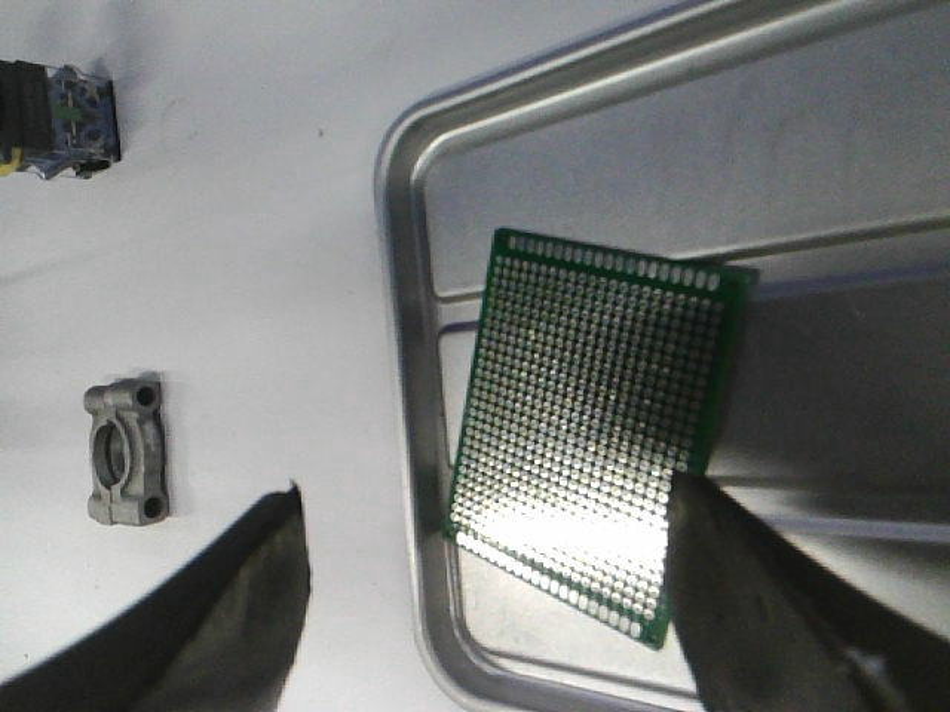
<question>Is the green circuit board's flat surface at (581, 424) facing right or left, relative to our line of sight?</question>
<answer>Left.</answer>
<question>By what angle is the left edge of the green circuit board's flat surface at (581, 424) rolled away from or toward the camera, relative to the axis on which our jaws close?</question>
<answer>Away by 37 deg.</answer>
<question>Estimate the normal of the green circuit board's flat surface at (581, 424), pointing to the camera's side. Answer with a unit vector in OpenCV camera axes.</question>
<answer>(-0.61, 0.06, -0.79)</answer>
